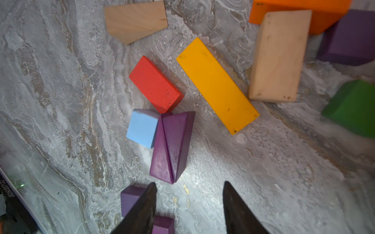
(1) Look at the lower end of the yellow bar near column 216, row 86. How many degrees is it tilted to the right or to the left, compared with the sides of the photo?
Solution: Right by 35°
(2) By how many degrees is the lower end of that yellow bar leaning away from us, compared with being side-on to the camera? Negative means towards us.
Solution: -11
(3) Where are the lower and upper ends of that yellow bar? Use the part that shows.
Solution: column 244, row 127 and column 188, row 46
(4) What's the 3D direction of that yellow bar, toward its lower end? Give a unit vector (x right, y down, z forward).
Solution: (0.56, 0.82, -0.12)
